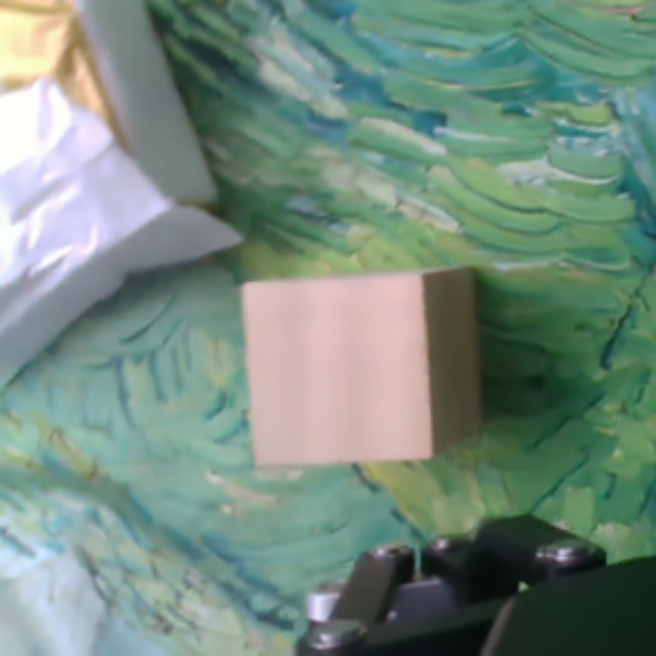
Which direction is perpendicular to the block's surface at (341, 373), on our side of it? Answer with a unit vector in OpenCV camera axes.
x=-0.42, y=0.07, z=-0.91
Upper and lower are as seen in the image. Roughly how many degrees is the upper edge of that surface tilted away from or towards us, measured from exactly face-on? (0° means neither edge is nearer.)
Towards by 7°
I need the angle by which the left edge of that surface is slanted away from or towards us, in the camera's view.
Away by 24°
